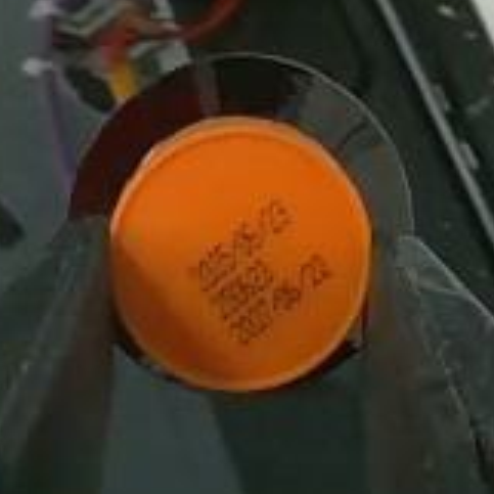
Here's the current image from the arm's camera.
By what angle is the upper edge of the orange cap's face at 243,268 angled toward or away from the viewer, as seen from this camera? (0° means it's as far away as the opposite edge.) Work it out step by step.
Normal (right, down, forward): (0.02, 0.12, -0.99)
Result: 8° toward
